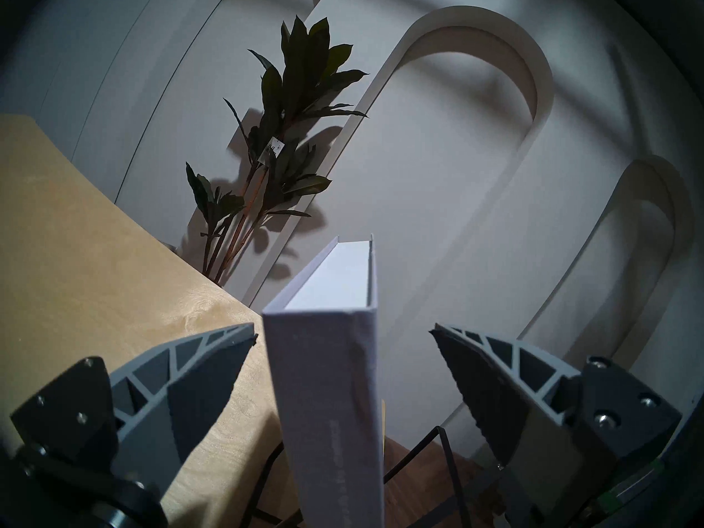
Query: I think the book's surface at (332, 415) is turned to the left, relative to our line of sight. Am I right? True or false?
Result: true
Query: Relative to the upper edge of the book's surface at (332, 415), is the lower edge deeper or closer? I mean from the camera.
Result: deeper
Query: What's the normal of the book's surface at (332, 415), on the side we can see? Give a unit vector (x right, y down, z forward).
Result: [-0.10, 0.22, -0.97]
